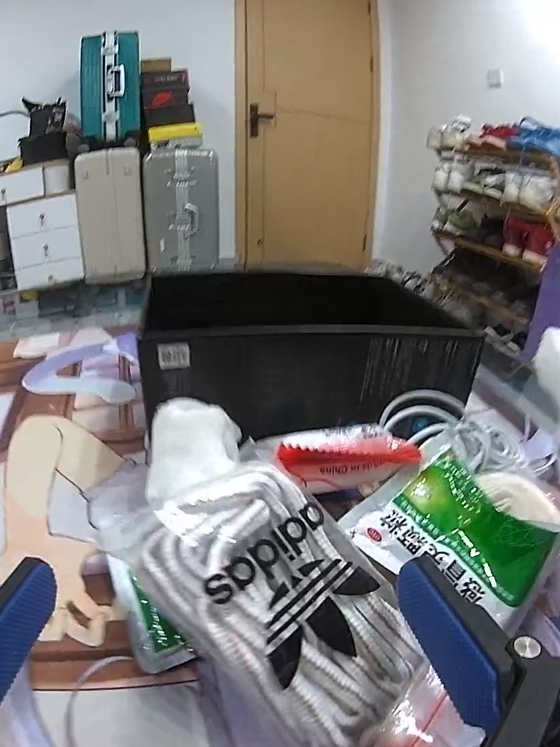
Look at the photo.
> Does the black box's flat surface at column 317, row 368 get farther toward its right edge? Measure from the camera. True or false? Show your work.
Normal (right, down, forward): x=0.29, y=0.41, z=-0.87
Result: true
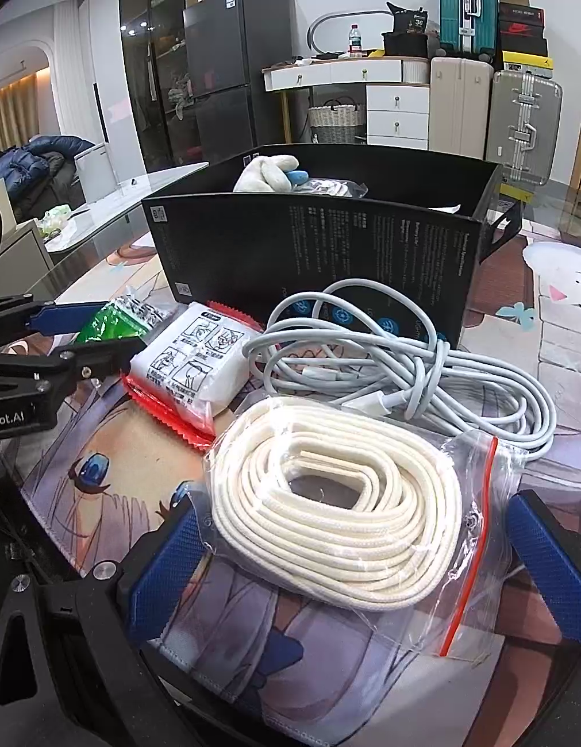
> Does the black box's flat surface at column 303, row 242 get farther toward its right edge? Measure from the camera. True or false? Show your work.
Normal (right, down, forward): x=-0.51, y=0.67, z=-0.54
Result: false
